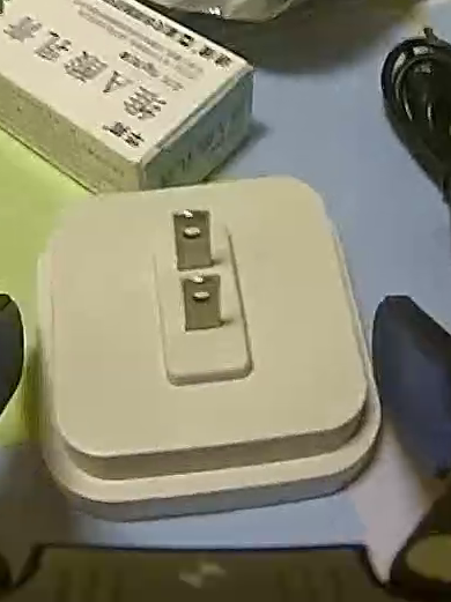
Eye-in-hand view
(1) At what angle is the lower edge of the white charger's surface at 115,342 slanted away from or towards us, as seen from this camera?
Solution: 18 deg towards
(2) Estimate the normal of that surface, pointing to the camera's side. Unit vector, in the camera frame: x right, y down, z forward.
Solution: x=-0.03, y=-0.36, z=-0.93
